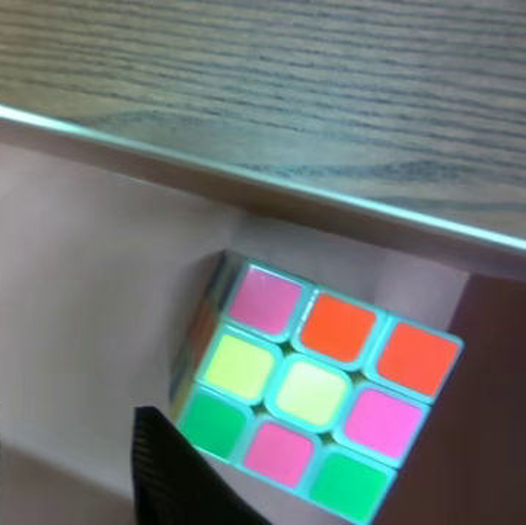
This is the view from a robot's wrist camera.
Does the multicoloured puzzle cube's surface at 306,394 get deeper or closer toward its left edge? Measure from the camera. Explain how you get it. Normal (right, down, forward): (0.20, 0.08, -0.98)
Result: closer
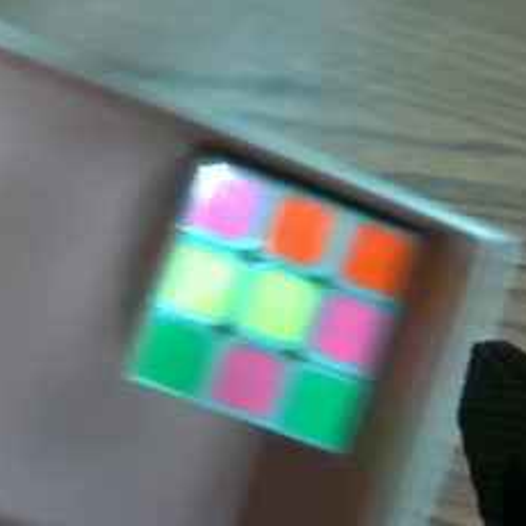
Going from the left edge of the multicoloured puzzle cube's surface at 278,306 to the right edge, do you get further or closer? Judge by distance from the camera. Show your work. Normal (right, down, forward): (0.20, 0.14, -0.97)
Result: further
